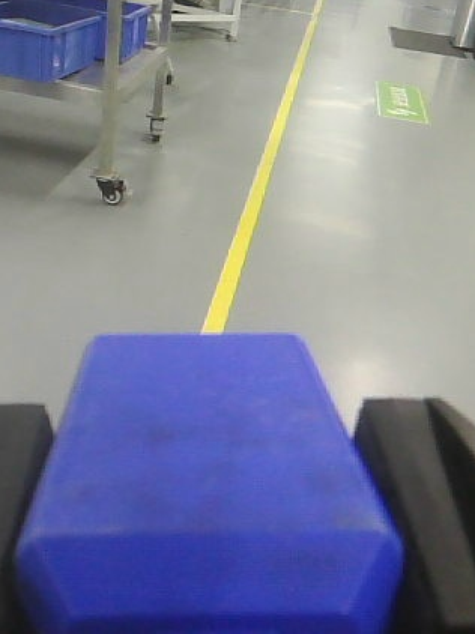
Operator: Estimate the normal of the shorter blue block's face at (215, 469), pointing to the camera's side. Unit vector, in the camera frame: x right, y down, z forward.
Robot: (0.05, -0.87, -0.49)
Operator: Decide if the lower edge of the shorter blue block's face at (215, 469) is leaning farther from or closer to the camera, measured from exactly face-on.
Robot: Closer to the camera.
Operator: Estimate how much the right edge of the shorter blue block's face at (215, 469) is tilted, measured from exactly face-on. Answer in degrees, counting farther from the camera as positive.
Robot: 3
